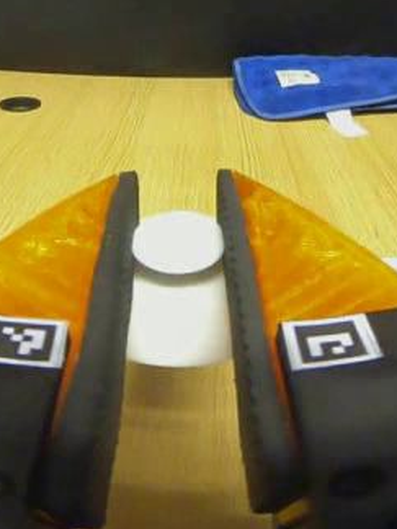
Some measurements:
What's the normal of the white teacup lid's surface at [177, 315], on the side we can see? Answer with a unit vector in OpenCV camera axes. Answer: [0.02, -0.67, -0.74]
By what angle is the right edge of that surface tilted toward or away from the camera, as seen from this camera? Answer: 0°.
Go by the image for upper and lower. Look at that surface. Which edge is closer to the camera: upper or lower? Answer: Lower.
